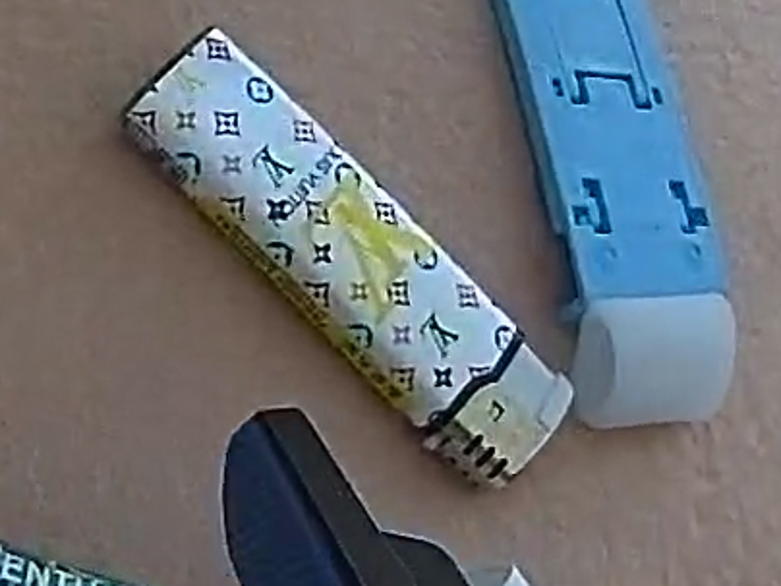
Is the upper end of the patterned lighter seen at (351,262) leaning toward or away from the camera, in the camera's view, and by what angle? toward by 7°
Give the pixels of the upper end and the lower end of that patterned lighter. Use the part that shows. (166,67) and (529,461)
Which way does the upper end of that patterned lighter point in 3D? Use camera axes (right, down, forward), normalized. x=-0.68, y=-0.72, z=-0.16
